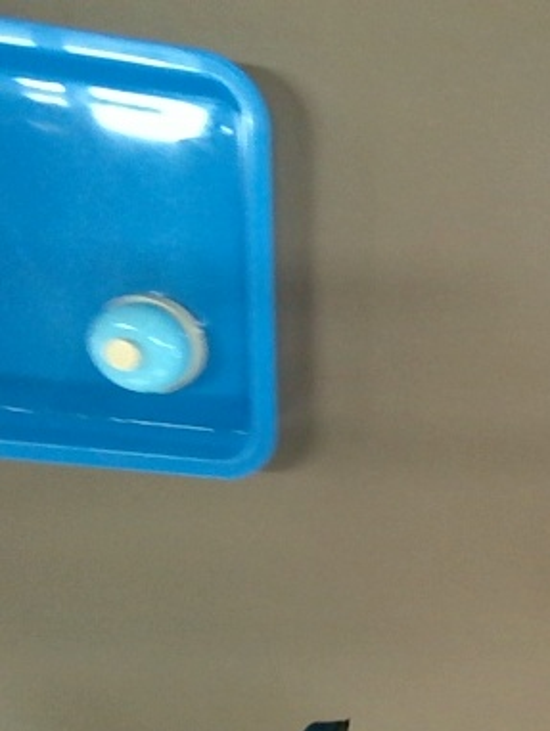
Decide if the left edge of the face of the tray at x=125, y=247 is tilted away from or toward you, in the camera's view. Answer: Away.
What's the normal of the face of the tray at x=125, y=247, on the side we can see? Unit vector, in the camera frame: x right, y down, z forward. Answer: [-0.36, 0.24, -0.90]
